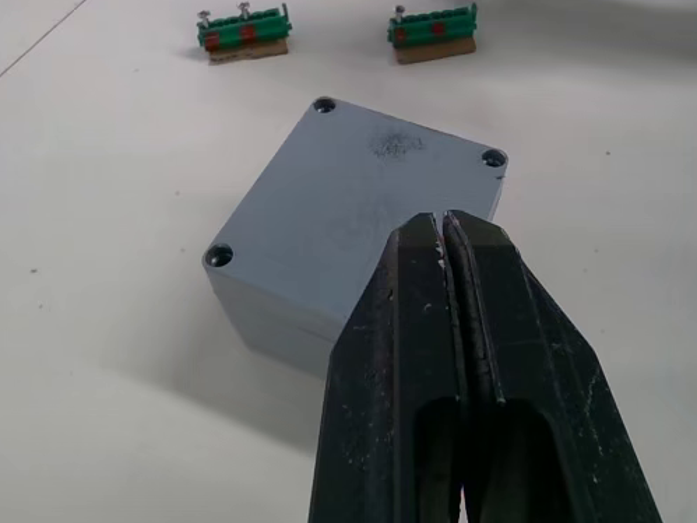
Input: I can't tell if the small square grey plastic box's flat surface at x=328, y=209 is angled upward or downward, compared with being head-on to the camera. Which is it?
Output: Up.
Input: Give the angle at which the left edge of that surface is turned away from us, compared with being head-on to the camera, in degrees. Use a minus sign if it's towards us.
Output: 5
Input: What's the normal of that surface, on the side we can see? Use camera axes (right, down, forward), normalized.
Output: (-0.04, -0.49, -0.87)
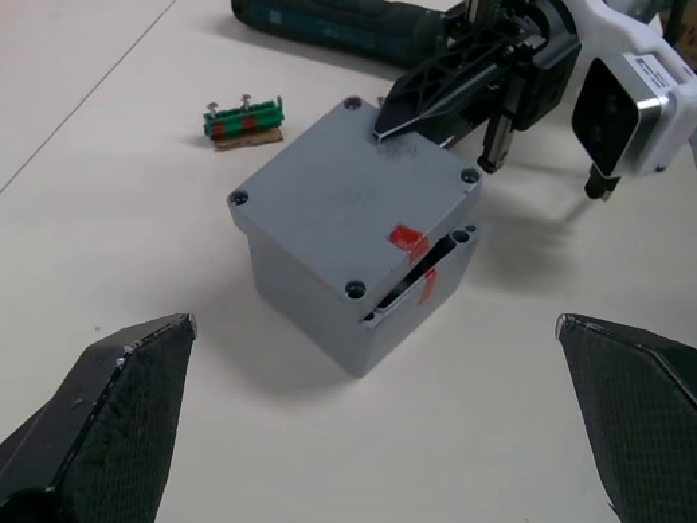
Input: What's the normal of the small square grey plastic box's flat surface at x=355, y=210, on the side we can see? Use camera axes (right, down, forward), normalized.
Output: (-0.01, -0.54, -0.84)
